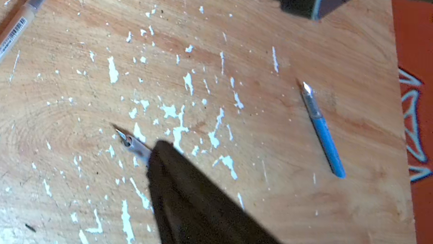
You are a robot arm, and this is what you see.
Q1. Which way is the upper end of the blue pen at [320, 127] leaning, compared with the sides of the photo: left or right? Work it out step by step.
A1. Ends: upper [302, 81]; lower [341, 178]
Result: left

